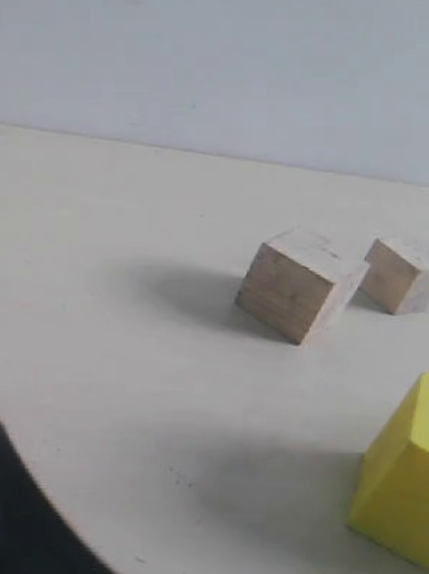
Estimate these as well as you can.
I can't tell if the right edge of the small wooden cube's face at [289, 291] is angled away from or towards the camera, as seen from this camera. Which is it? towards
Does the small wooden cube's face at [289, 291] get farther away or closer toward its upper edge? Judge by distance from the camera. closer
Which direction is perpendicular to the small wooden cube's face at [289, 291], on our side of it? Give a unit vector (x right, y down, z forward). [-0.54, 0.29, -0.79]
